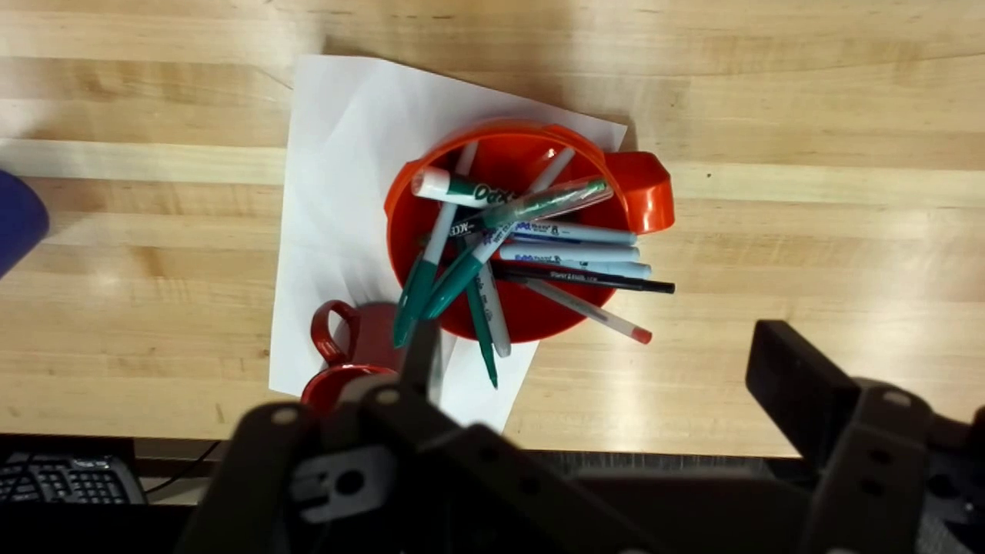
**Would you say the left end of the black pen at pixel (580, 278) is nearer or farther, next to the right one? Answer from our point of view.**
farther

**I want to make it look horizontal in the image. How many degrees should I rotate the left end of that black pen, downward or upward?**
turn it 6 degrees down

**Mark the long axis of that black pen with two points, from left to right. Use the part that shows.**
(490, 268) and (675, 288)

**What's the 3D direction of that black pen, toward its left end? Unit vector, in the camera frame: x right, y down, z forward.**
(-0.86, -0.10, 0.50)

